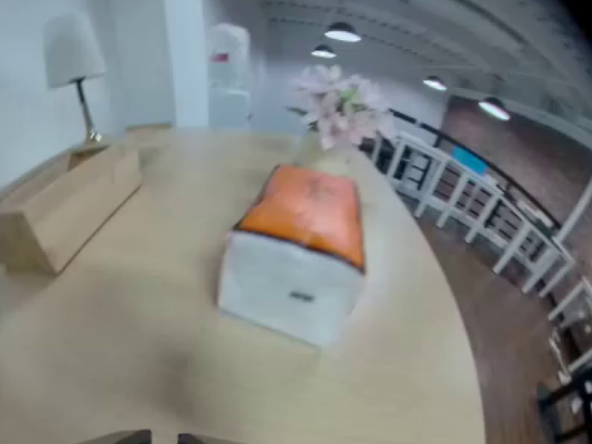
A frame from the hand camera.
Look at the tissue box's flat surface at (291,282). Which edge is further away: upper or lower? The lower edge
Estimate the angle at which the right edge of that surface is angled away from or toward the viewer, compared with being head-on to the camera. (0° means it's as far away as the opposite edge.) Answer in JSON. {"direction": "toward", "degrees": 8}
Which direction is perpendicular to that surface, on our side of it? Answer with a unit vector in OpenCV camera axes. [-0.09, 0.28, -0.96]
